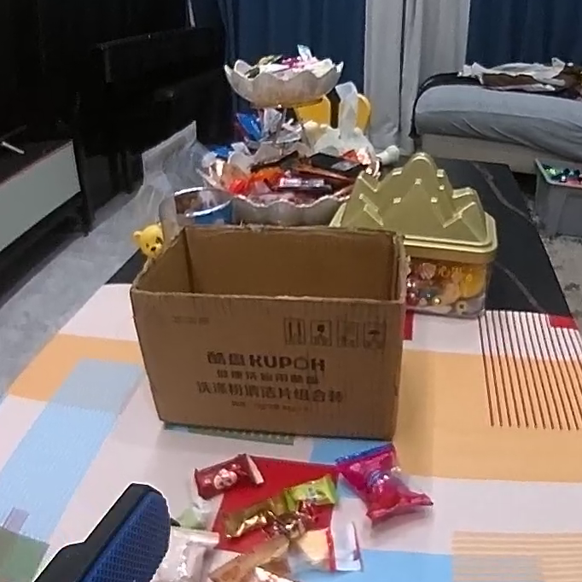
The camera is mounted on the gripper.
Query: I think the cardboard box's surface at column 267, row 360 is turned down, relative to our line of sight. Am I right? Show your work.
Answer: Normal (right, down, forward): x=-0.17, y=0.52, z=-0.84
Result: Yes
